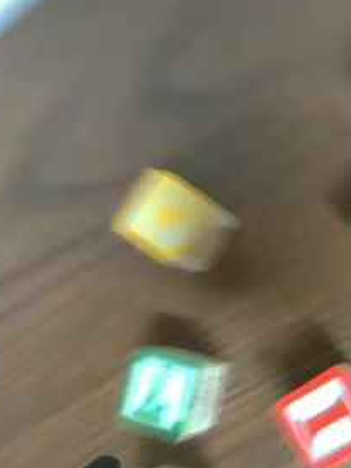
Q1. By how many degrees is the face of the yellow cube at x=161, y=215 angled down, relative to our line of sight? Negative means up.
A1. -14

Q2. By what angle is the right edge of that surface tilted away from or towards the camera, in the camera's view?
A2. 26° towards the camera

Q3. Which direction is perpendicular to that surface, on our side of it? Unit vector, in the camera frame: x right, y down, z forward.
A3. x=-0.41, y=-0.19, z=-0.89

